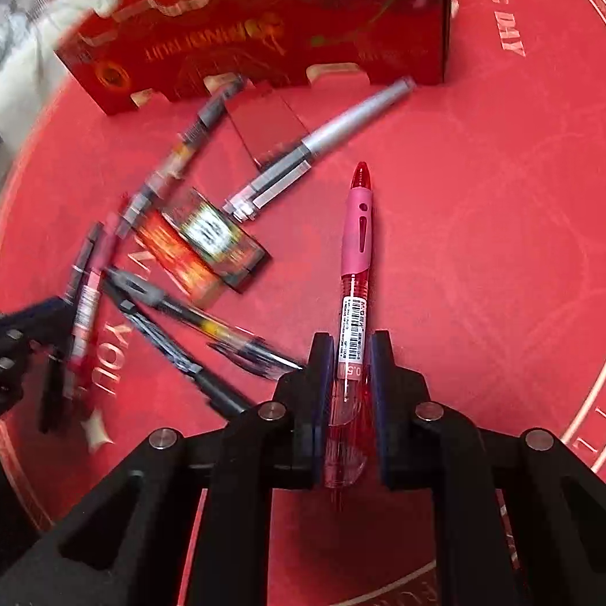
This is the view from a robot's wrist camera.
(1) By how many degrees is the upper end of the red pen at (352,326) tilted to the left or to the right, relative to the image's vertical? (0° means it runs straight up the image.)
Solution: right by 3°
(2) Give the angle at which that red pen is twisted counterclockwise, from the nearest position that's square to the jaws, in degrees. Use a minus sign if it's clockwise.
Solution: -3
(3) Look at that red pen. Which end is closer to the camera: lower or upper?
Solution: lower
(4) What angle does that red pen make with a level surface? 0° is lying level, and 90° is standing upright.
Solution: 1°
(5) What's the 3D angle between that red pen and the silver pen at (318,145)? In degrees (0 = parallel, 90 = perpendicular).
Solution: 44°
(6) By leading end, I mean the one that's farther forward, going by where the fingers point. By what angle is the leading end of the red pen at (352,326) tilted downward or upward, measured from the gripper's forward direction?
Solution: up by 53°
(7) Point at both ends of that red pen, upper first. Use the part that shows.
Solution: (360,162) and (344,489)
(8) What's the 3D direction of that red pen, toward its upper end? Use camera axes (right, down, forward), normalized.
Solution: [0.09, -0.97, 0.23]
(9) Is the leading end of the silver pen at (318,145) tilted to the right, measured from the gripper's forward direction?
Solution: yes
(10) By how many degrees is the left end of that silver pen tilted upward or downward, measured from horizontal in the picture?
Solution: down by 37°
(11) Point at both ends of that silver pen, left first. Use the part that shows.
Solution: (229,216) and (412,80)
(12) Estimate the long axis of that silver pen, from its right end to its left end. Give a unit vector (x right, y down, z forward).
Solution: [-0.74, 0.67, -0.01]
